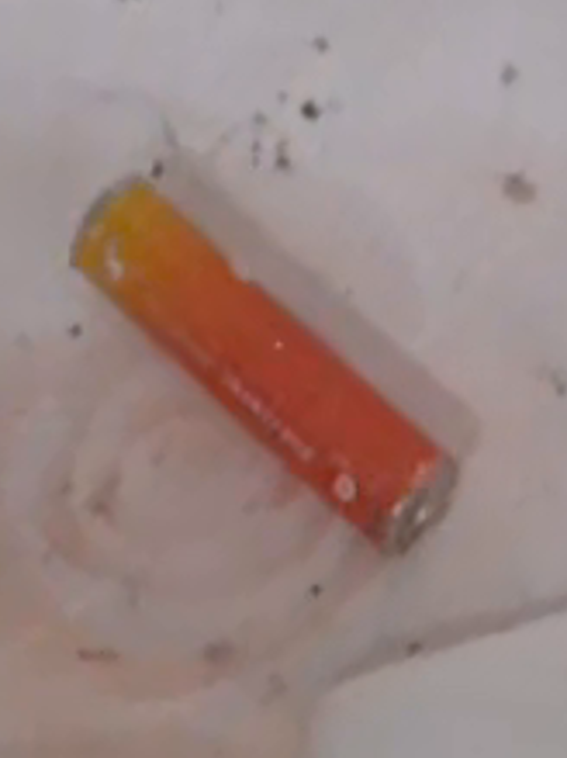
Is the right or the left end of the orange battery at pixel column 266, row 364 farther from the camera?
left
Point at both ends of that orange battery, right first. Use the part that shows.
column 435, row 517 and column 92, row 206
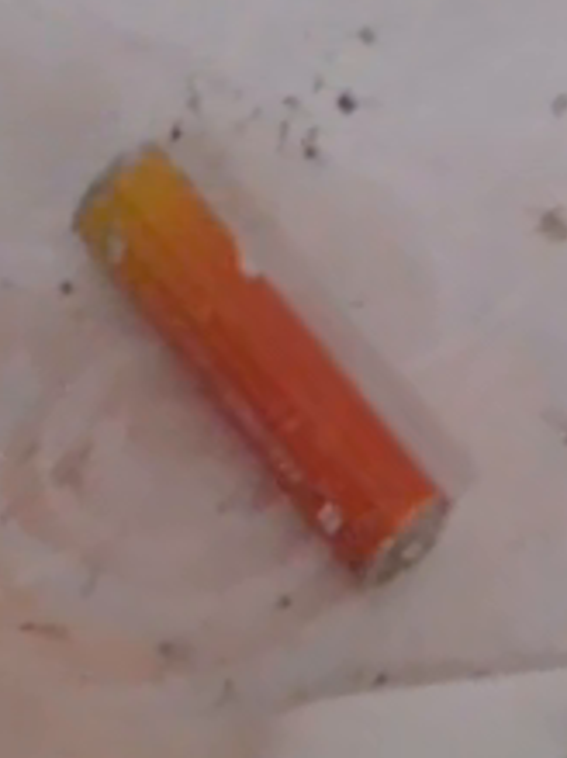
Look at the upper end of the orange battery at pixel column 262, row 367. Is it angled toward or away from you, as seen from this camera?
away
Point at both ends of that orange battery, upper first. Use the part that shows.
column 104, row 175 and column 417, row 555
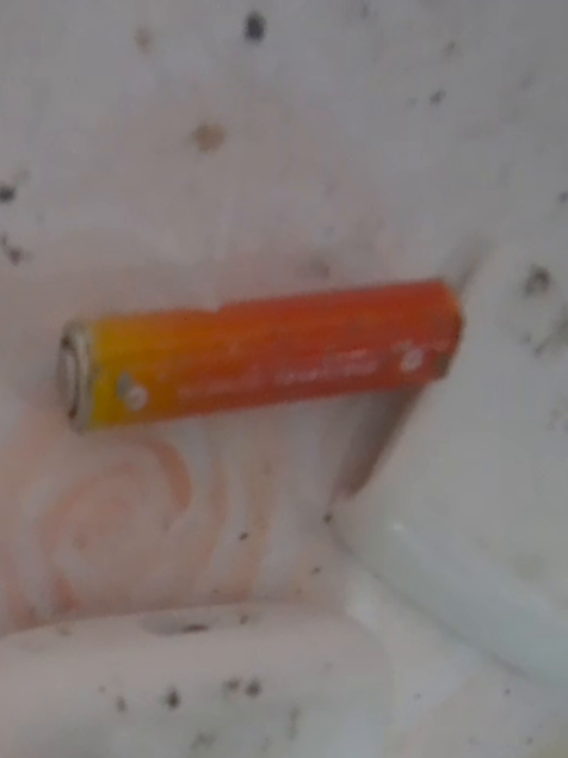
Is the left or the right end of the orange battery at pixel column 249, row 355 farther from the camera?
right
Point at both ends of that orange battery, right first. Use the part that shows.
column 462, row 324 and column 59, row 383
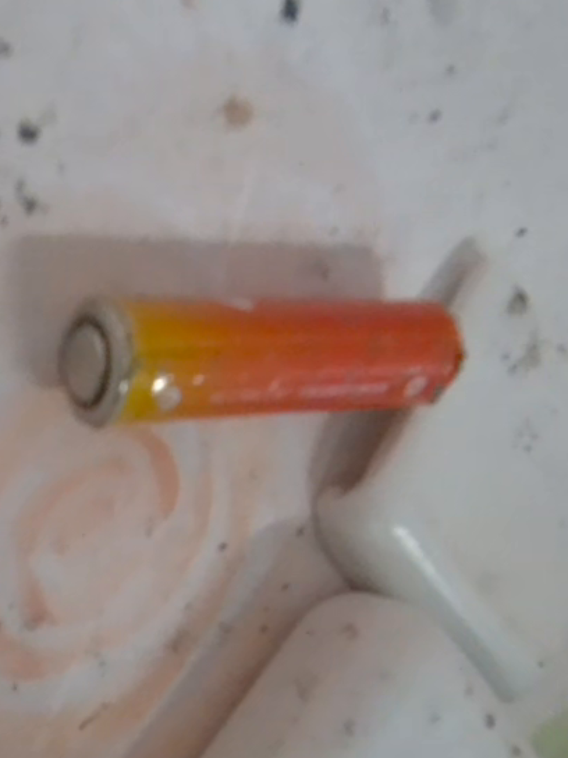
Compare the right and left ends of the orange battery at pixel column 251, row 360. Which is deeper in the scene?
right
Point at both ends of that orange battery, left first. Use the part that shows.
column 59, row 361 and column 462, row 358
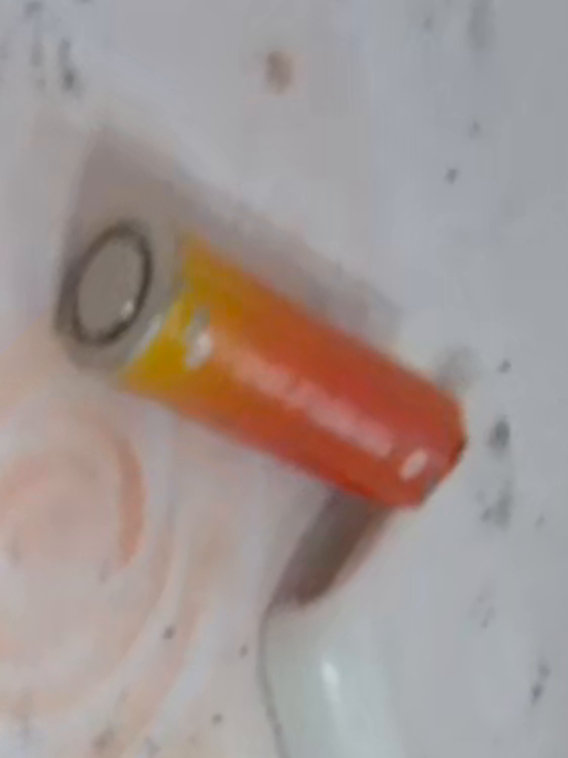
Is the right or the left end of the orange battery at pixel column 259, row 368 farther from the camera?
right
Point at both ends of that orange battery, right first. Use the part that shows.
column 452, row 469 and column 69, row 269
